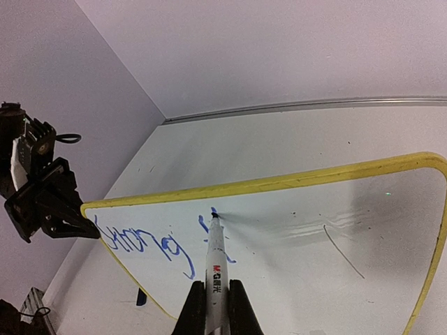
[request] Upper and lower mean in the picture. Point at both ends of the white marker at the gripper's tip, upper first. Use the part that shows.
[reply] <216, 213> and <217, 334>
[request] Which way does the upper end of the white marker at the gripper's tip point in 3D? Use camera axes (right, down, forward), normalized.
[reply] [-0.03, -0.30, 0.95]
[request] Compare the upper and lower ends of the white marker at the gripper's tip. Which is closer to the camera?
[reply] Lower.
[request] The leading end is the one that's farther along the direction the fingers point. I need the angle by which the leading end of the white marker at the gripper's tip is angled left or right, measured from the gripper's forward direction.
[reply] 0°.
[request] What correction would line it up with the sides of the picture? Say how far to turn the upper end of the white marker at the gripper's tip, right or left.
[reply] 0°.
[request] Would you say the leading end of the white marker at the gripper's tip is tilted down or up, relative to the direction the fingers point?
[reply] Down.
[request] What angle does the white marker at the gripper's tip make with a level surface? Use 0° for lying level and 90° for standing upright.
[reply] 22°.
